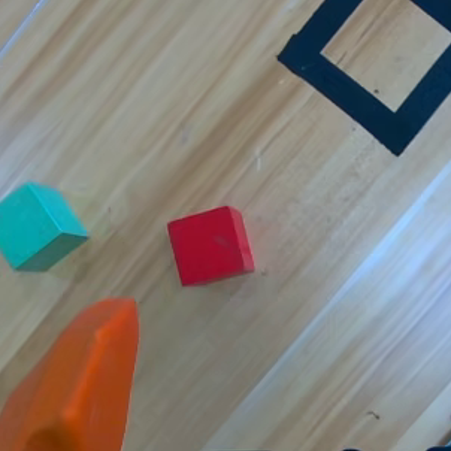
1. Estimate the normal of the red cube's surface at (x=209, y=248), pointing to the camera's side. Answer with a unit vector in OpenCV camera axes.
(-0.19, -0.09, -0.98)
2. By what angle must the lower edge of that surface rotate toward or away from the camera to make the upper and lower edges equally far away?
Turn it away from the camera by 3 degrees
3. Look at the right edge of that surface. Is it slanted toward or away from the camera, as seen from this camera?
Toward the camera
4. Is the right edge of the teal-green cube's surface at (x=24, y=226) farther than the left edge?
No
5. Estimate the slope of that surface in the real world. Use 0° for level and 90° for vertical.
0 degrees
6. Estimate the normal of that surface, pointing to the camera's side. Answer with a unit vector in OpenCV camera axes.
(-0.19, -0.10, -0.98)
